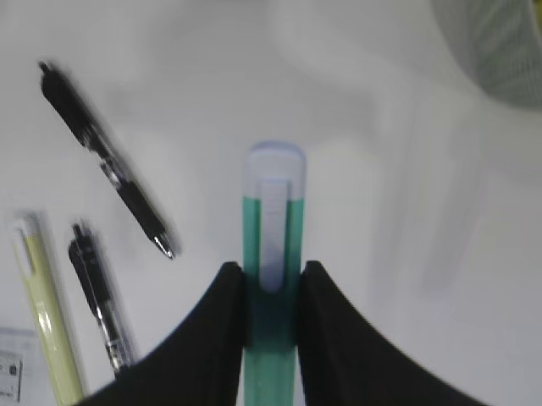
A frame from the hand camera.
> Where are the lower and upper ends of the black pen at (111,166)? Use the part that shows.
(173,257) and (40,62)
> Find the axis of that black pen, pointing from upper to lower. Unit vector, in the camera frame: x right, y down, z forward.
[0.57, 0.82, -0.04]
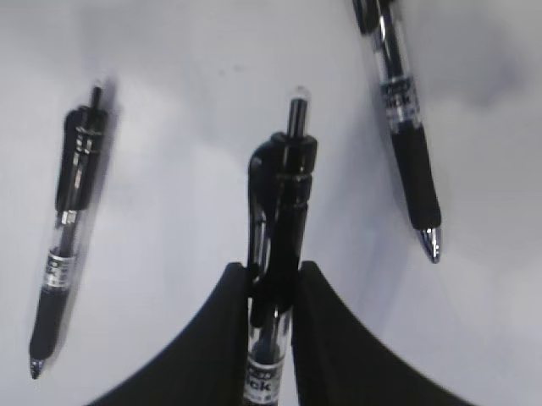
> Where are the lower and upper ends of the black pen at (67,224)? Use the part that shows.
(39,378) and (93,86)
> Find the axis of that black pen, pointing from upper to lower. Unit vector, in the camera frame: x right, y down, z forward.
[-0.30, 0.89, 0.33]
